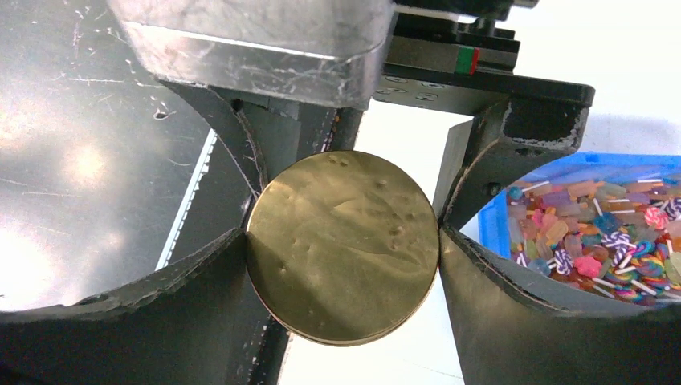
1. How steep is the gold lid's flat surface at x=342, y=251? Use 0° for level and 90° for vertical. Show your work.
Normal (right, down, forward): [-0.08, -0.33, -0.94]
Up: [0.09, -0.17, -0.98]
Result: 14 deg
